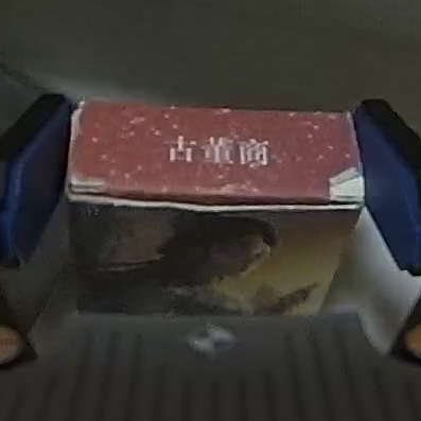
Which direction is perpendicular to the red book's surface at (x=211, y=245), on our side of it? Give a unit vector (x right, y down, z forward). [0.06, 0.79, -0.61]
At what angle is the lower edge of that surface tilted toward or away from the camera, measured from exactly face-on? 55 degrees away from the camera.
